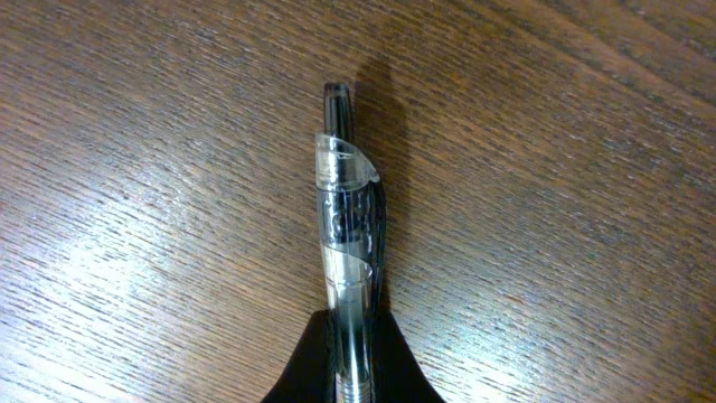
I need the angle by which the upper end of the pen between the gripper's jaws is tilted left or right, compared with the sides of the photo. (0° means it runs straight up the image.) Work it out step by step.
Ends: upper (339, 82); lower (360, 402)
Result: 4° left

